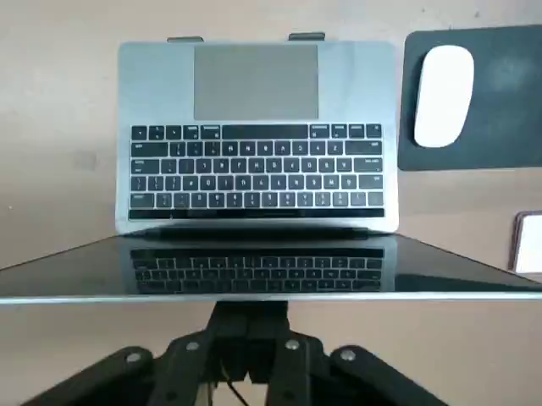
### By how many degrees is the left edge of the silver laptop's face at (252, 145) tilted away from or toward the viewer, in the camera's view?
Away from the viewer by 5 degrees

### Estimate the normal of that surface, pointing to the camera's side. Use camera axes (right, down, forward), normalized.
[-0.03, -0.03, -1.00]

